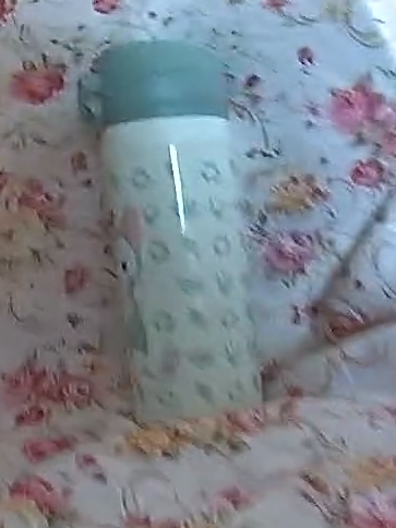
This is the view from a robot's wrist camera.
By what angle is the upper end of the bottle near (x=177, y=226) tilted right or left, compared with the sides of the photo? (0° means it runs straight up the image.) 8 degrees left.
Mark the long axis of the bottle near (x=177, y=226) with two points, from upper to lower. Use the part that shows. (x=149, y=41) and (x=200, y=417)
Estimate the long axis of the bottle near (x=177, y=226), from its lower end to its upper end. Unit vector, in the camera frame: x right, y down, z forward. (-0.11, -0.99, -0.03)
